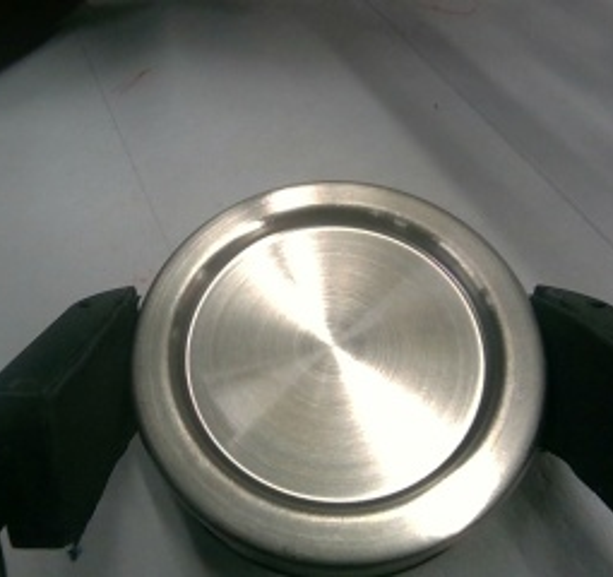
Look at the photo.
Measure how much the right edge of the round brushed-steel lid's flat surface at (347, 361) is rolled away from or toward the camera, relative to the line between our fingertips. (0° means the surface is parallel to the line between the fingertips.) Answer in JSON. {"direction": "toward", "degrees": 5}
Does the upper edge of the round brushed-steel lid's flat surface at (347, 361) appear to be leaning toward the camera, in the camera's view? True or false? false
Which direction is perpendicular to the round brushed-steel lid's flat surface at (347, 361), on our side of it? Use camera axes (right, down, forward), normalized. (-0.05, -0.47, -0.88)
